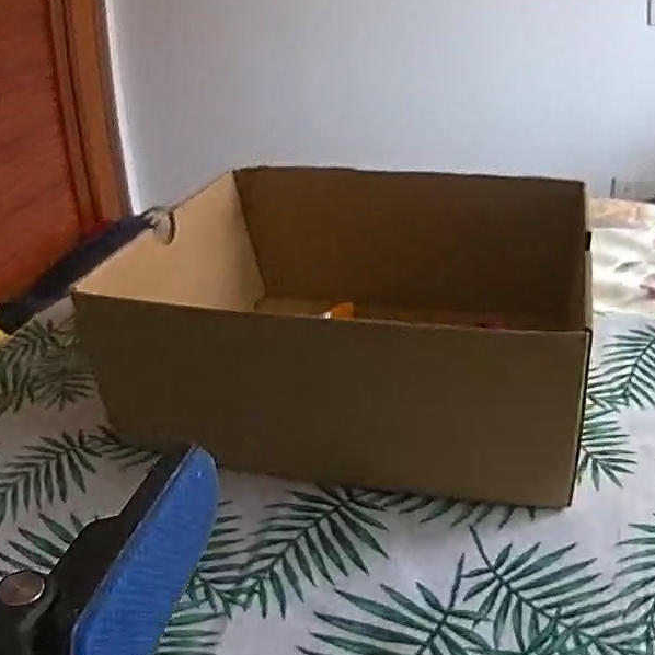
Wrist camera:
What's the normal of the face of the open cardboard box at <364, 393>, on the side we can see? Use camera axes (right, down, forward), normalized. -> (-0.31, 0.54, -0.78)
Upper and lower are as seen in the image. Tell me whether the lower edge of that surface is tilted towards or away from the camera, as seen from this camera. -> Away from the camera
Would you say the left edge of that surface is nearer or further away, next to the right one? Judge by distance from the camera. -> Further away
